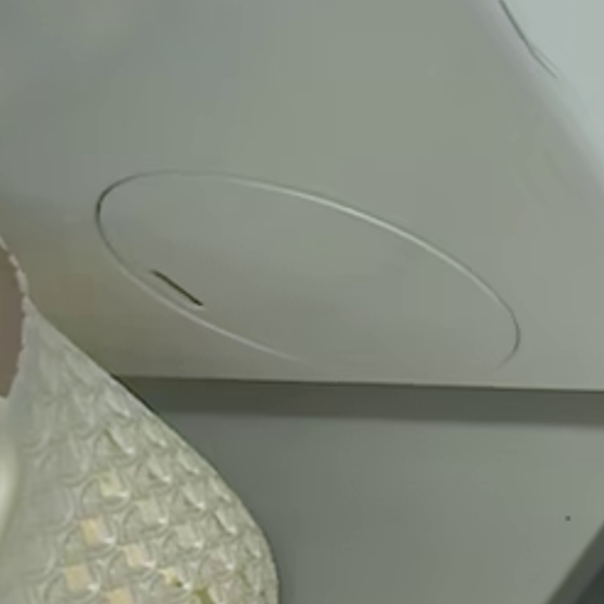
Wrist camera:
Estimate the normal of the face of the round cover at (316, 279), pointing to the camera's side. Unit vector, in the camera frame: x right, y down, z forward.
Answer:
x=-0.33, y=0.86, z=-0.39
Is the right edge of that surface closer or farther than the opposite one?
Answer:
Closer
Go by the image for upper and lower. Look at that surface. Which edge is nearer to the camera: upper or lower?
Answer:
The upper edge
